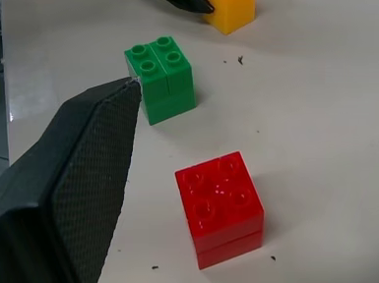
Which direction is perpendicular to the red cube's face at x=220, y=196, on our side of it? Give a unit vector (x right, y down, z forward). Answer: [-0.10, -0.52, -0.85]
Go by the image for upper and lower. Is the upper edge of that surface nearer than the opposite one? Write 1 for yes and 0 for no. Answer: 0
